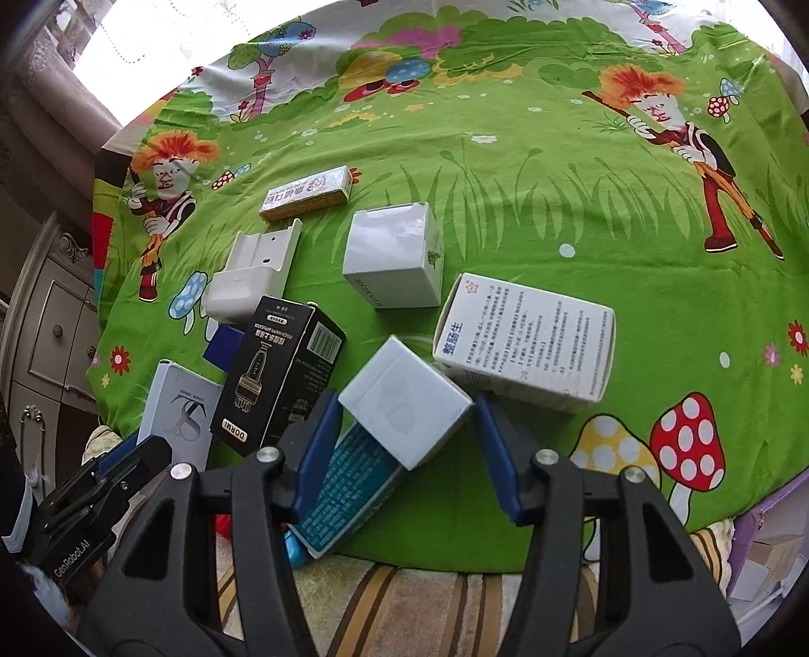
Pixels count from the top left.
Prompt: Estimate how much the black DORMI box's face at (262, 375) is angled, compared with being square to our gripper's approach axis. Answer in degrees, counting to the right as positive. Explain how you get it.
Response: Normal (right, down, forward): (-0.26, -0.36, -0.90)
Fingers: (0.01, -0.30, 0.95)
Result: -18

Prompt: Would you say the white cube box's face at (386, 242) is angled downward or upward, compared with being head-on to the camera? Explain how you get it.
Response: Normal (right, down, forward): (-0.29, -0.31, -0.91)
Result: up

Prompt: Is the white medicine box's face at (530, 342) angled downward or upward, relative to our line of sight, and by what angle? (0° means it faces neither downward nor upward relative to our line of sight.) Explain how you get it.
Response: Normal (right, down, forward): (-0.28, -0.35, -0.89)
Result: 18° up

